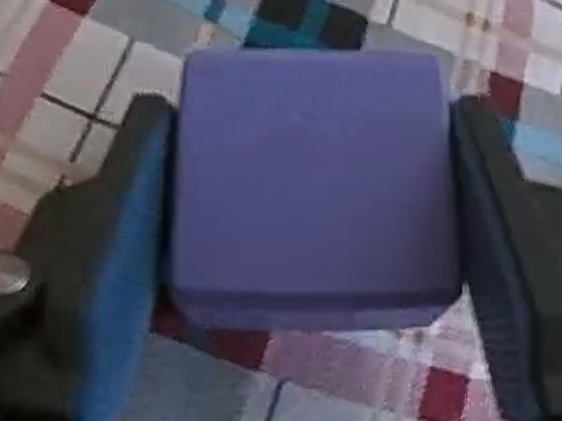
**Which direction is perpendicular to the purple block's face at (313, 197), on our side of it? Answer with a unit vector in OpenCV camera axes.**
x=0.06, y=-0.22, z=-0.97

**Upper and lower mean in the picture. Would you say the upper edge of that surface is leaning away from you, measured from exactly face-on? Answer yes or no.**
Yes

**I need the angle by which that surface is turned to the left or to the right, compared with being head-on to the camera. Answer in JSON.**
{"direction": "right", "degrees": 5}

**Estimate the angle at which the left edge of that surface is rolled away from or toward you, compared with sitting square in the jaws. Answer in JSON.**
{"direction": "toward", "degrees": 4}

